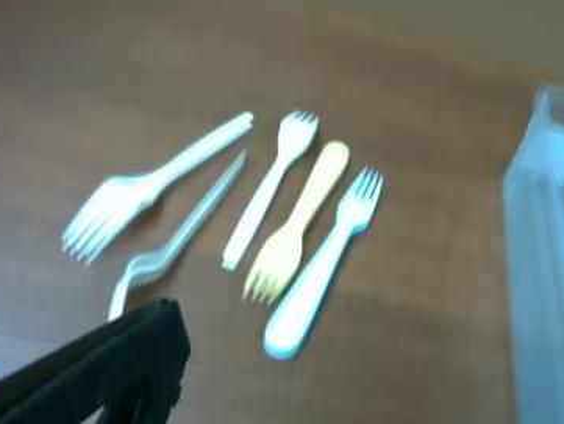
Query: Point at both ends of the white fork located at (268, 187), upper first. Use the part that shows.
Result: (308, 111) and (224, 268)
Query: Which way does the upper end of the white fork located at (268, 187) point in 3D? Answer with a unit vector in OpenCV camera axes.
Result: (0.34, -0.73, 0.59)
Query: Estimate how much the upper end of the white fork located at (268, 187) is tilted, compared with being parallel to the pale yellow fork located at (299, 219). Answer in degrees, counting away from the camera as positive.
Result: -2
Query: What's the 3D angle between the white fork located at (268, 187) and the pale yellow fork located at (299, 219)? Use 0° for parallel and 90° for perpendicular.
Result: 5°
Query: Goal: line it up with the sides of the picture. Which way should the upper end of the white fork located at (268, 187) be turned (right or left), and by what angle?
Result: Turn it 28° left
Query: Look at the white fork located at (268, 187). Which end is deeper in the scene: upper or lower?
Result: Upper
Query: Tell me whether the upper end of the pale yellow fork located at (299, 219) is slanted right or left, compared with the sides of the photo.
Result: Right
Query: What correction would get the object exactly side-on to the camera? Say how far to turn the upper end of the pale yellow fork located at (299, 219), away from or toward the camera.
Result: Turn it 40° toward the camera
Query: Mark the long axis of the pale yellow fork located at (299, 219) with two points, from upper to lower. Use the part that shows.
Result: (342, 143) and (253, 302)
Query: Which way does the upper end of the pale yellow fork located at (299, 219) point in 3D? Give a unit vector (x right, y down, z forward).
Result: (0.39, -0.67, 0.63)
